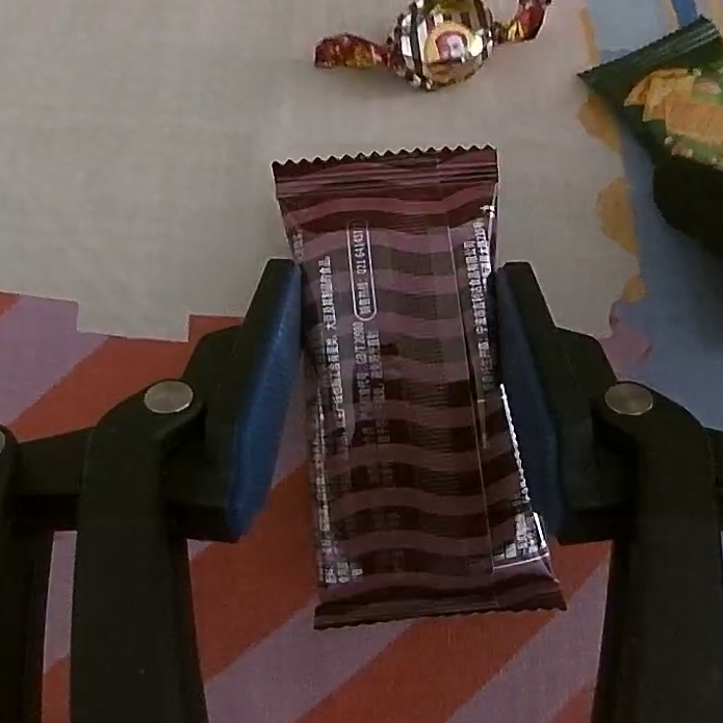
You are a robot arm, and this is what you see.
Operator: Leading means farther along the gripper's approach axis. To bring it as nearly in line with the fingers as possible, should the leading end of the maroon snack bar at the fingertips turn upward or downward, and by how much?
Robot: turn it 41 deg downward
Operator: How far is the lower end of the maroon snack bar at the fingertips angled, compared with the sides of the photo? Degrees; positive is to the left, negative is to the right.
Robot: -7
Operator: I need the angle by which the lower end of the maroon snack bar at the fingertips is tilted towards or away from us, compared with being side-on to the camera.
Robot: 10 deg towards us
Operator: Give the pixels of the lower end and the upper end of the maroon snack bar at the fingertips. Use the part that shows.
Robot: (441, 629) and (378, 150)
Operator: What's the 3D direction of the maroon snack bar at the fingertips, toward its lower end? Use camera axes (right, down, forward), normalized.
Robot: [0.10, 0.97, -0.20]
